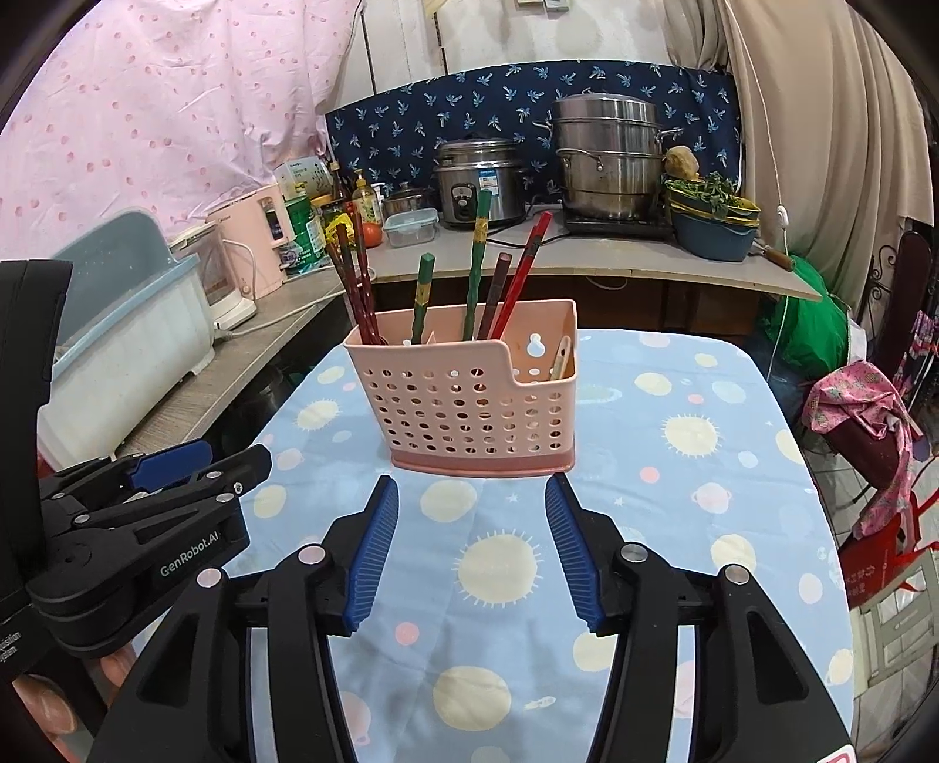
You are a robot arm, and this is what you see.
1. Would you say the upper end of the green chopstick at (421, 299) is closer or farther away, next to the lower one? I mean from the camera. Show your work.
Ends: upper (428, 253); lower (415, 345)
Axis, lower to upper (right, down, forward): x=0.19, y=-0.54, z=-0.82
Result: closer
